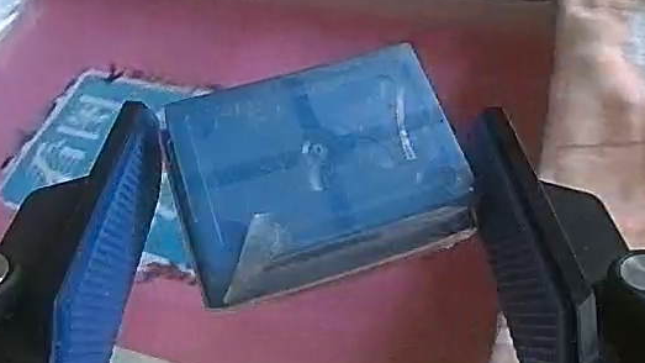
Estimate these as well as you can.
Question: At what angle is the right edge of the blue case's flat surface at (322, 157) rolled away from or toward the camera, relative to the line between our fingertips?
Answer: Away by 5 degrees.

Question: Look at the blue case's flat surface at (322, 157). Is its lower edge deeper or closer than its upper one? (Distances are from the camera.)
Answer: Closer.

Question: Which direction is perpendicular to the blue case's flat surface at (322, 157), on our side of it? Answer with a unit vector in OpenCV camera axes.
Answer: (0.10, -0.38, -0.92)

